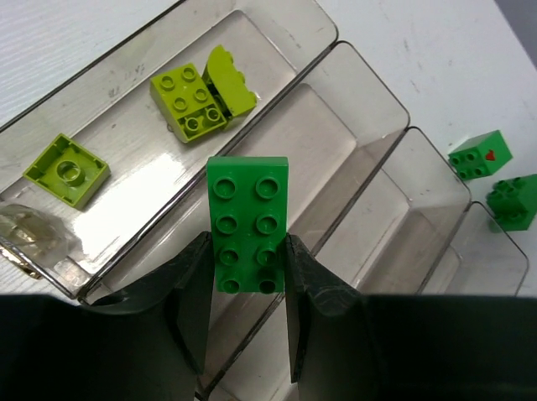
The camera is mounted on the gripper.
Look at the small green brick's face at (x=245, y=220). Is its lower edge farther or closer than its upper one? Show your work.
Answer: Normal (right, down, forward): x=0.02, y=0.39, z=-0.92
Result: Farther
